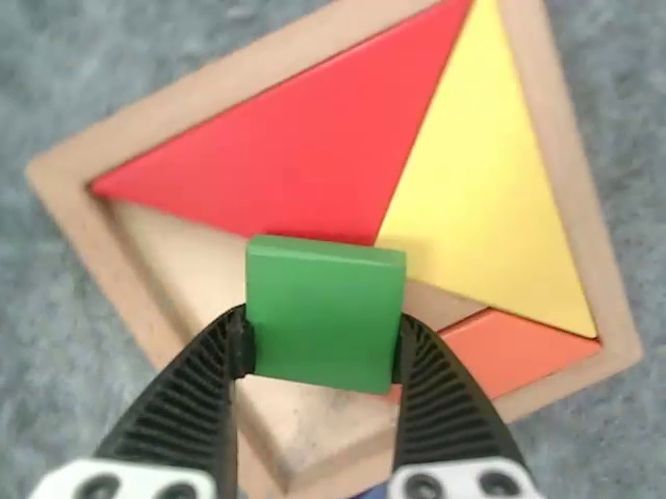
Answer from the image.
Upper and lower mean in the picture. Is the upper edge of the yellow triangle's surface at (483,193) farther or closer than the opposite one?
Closer
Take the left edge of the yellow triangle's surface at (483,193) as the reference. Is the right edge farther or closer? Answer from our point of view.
Farther
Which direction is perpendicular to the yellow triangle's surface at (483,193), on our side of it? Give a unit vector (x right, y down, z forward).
(0.10, 0.25, -0.96)
